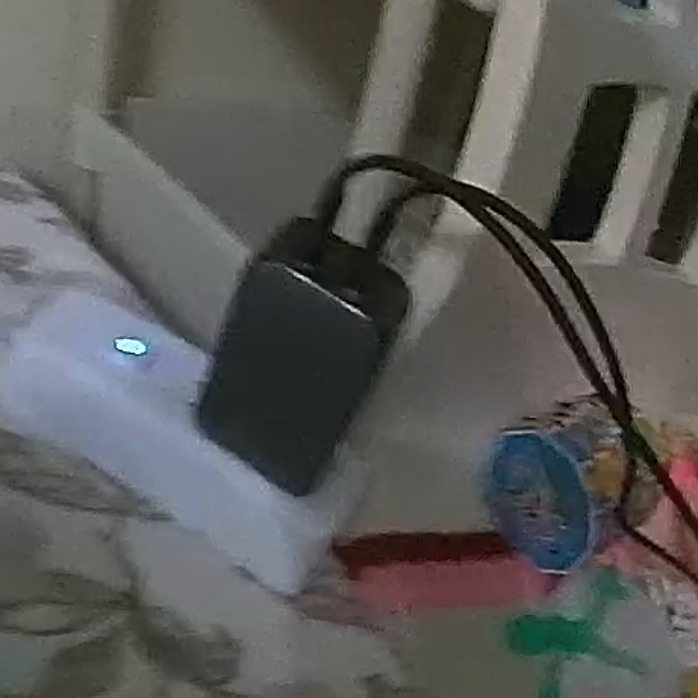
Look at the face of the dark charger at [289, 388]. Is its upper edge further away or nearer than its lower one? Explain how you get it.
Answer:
Normal (right, down, forward): (-0.27, 0.43, -0.86)
Result: Nearer
